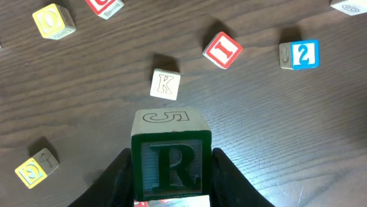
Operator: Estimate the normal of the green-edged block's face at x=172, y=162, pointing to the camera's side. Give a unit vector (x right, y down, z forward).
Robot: (0.11, 0.15, -0.98)
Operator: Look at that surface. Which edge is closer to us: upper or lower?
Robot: Upper.
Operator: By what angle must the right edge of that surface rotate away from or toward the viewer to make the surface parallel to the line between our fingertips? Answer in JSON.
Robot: {"turn": "toward", "degrees": 2}
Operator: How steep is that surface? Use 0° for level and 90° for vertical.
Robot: 6 deg.
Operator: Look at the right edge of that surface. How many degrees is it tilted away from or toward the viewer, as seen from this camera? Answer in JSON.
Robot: {"direction": "away", "degrees": 4}
